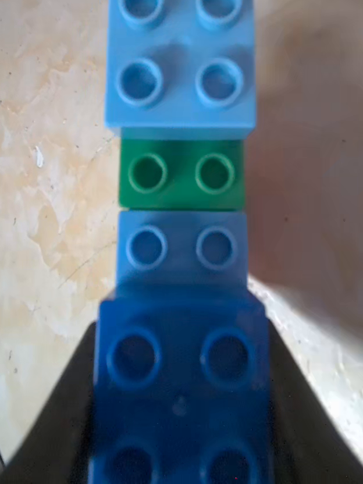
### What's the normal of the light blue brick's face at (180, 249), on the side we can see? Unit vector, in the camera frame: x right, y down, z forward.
[0.01, 0.01, -1.00]

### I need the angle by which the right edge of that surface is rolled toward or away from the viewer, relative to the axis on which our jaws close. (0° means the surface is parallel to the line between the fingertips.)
0 degrees

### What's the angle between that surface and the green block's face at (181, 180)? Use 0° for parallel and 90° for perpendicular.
4 degrees

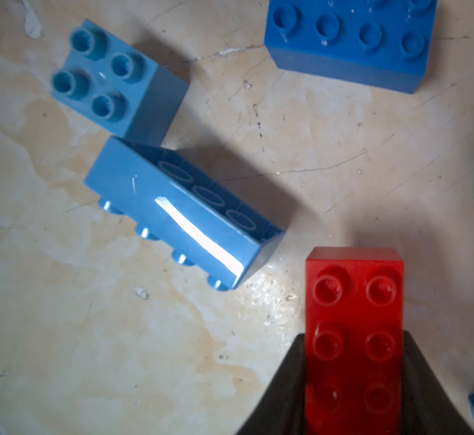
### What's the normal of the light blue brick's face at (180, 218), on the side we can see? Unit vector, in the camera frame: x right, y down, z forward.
[-0.41, 0.06, -0.91]

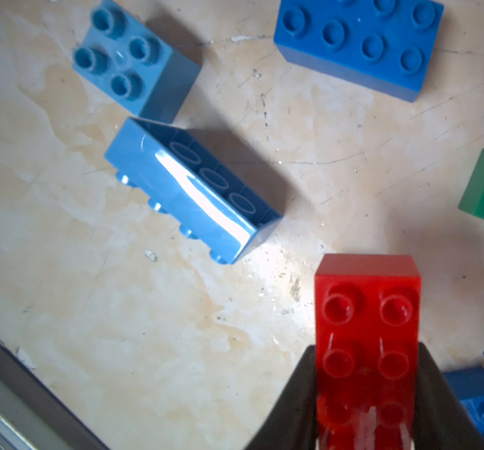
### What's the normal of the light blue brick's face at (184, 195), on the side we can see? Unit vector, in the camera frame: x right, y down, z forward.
[-0.42, 0.17, -0.89]

